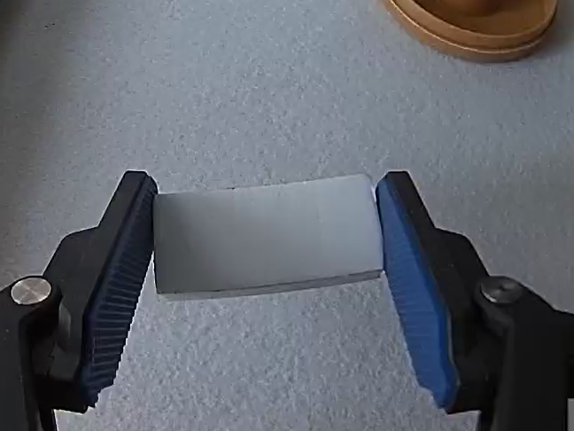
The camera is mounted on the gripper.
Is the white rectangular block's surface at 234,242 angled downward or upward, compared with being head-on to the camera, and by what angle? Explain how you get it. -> Normal (right, down, forward): (0.00, -0.19, -0.98)
Result: 8 deg up.
